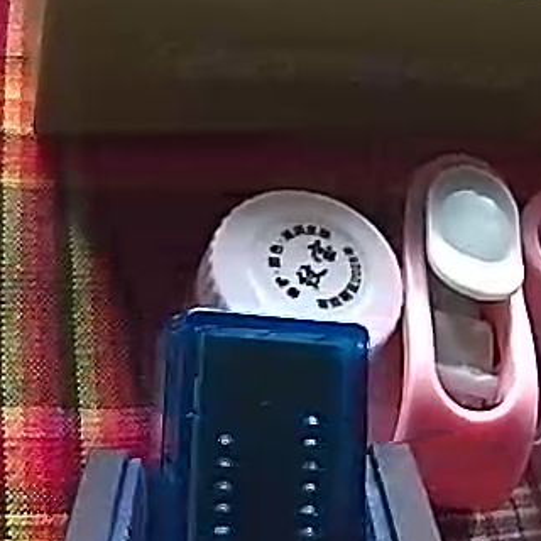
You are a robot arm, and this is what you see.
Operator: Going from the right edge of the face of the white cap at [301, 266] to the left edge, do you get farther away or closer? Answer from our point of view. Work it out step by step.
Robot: Normal (right, down, forward): [0.25, -0.54, -0.80]
Result: Closer
